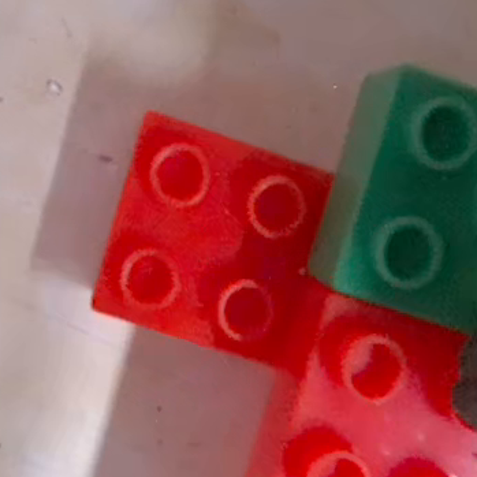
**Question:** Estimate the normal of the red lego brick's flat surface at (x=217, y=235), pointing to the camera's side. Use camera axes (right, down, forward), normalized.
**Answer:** [0.11, 0.03, -0.99]

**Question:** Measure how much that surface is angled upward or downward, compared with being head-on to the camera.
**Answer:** 1° down

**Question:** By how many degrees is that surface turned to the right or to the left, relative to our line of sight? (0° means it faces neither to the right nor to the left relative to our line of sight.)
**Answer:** 5° right

